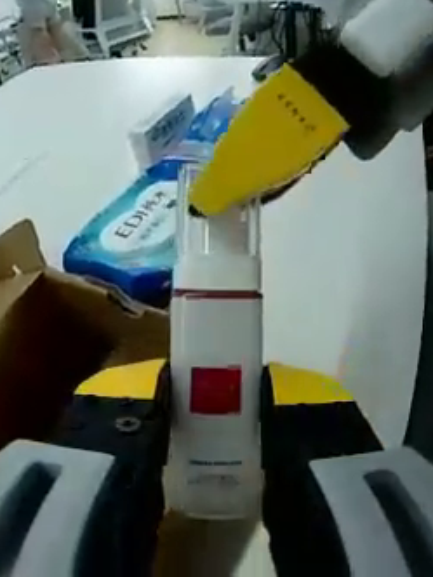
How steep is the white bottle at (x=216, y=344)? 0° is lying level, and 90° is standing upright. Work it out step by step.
Ends: upper (x=222, y=166); lower (x=208, y=518)
Axis, lower to upper (right, down, forward): x=0.04, y=-0.98, z=0.17
Up: x=-0.13, y=-0.59, z=-0.80
Result: 26°
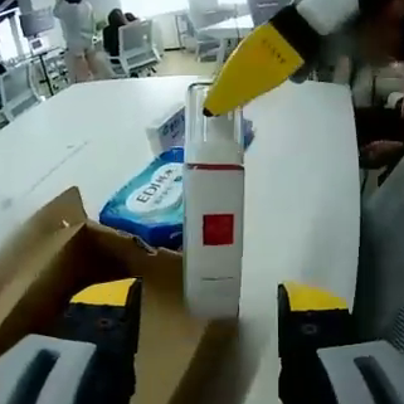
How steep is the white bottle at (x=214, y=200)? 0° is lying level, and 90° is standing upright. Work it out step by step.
Ends: lower (x=209, y=317); upper (x=217, y=82)
Axis, upper to lower (right, down, forward): x=-0.03, y=0.99, z=0.10
Up: x=-0.15, y=-0.72, z=-0.68
Result: 51°
